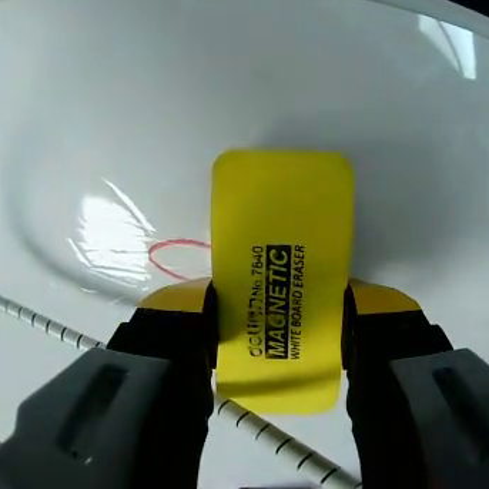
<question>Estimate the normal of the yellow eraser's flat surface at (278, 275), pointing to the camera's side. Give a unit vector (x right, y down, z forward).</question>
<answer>[-0.11, 0.16, -0.98]</answer>
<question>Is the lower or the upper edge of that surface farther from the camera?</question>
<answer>Lower</answer>
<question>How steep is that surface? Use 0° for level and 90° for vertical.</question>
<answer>7°</answer>
